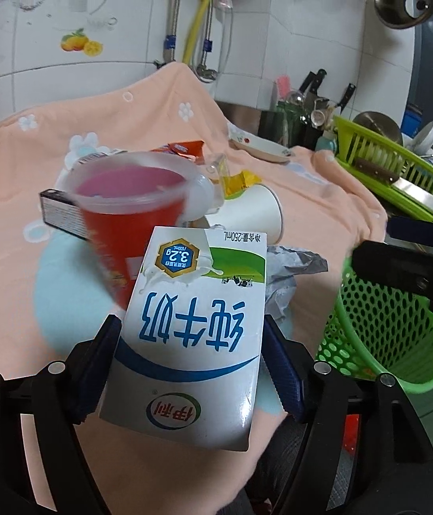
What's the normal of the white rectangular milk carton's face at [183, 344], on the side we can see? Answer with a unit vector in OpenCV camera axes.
x=-0.03, y=-0.53, z=-0.85

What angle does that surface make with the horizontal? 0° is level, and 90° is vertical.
20°

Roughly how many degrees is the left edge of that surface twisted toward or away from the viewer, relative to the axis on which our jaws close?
8° away

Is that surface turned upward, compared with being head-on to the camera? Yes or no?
yes

